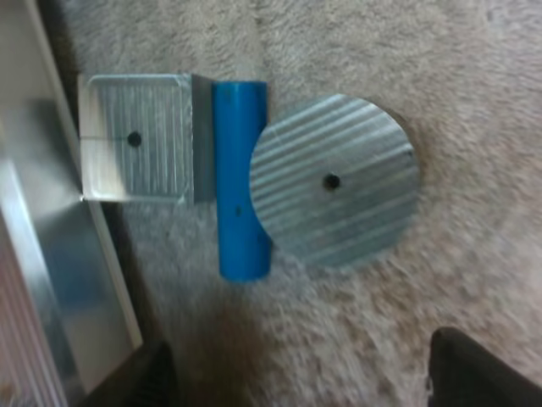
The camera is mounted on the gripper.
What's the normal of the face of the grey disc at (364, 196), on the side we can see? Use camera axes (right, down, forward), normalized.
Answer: (-0.31, 0.15, -0.94)
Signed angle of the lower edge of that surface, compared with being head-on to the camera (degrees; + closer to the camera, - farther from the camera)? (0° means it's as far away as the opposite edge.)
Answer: -8
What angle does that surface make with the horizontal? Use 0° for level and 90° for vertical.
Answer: 1°
